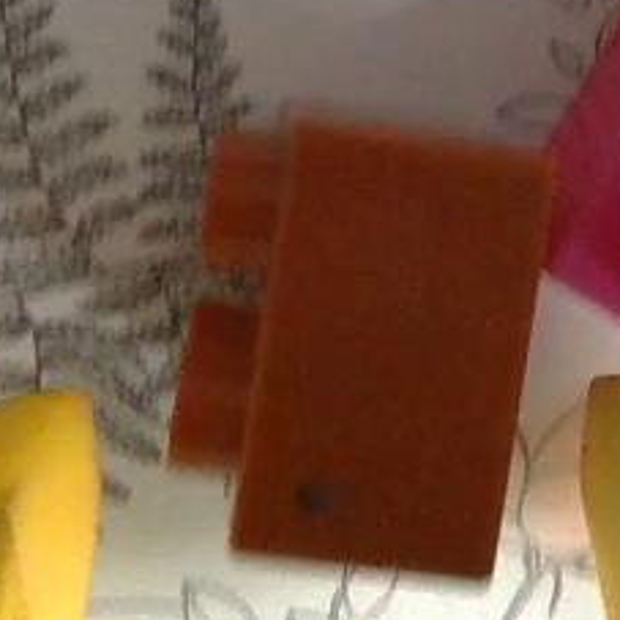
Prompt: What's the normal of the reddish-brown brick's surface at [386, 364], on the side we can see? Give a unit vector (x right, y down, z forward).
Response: (0.03, 0.24, -0.97)

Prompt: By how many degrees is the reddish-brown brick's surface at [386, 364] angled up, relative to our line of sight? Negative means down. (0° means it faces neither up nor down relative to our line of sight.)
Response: -17

